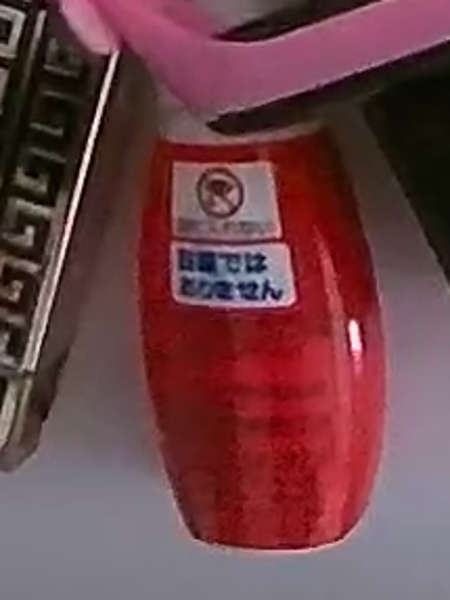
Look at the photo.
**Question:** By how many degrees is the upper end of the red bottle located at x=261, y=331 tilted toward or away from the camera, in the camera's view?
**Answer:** Toward by 18°.

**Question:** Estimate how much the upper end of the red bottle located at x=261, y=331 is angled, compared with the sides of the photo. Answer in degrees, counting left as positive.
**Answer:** 6

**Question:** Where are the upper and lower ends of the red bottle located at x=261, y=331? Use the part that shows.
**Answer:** x=238, y=107 and x=287, y=551

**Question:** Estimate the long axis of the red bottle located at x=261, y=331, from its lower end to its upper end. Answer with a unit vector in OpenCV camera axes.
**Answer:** x=-0.09, y=-0.96, z=-0.28

